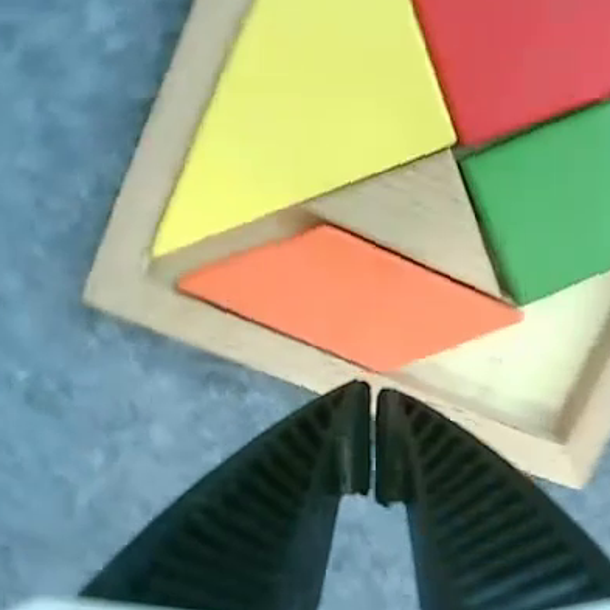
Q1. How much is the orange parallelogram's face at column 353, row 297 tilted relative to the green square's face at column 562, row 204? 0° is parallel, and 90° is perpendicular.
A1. 2°

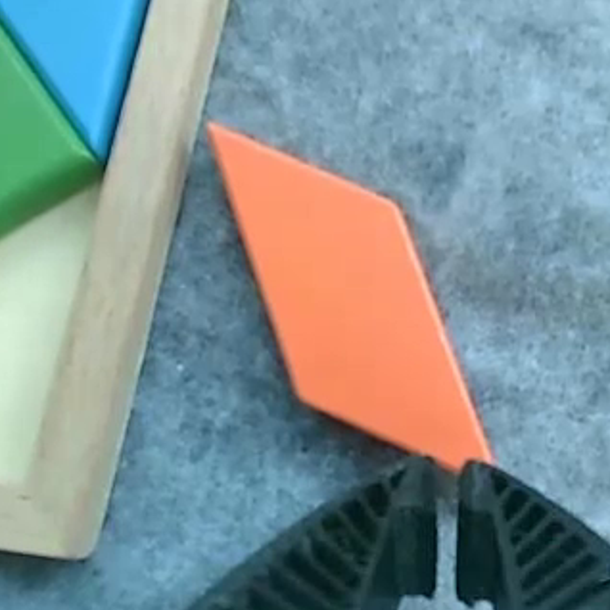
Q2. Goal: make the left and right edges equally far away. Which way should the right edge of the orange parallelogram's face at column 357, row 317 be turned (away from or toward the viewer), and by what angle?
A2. turn it away from the viewer by 4°

